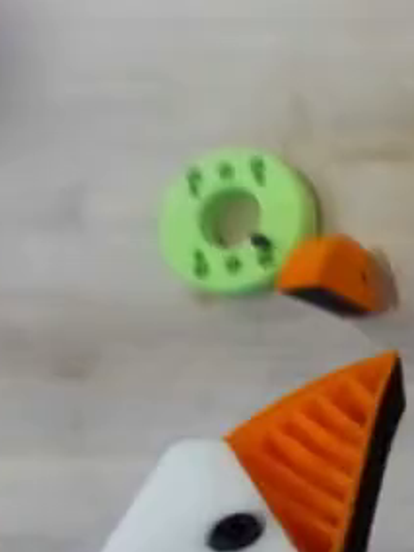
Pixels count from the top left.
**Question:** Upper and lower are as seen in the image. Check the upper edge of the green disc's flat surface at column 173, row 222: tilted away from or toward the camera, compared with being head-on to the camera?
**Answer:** Away from the camera

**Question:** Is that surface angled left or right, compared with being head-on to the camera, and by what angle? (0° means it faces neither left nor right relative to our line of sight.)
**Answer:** Left by 34°

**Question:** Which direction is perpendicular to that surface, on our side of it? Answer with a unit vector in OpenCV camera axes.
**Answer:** (-0.52, -0.22, -0.83)

